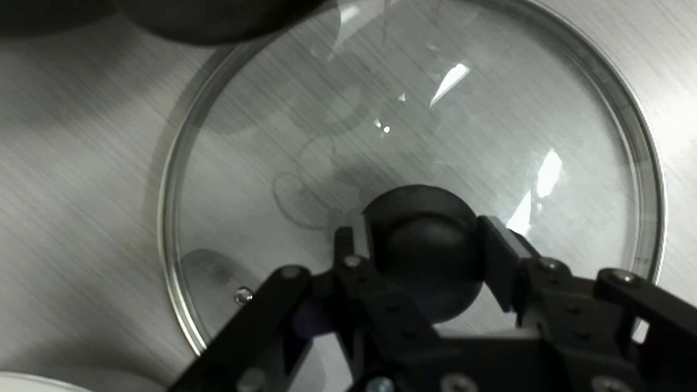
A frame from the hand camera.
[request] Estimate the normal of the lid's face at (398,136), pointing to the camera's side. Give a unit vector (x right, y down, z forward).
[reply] (-0.04, 0.13, -0.99)
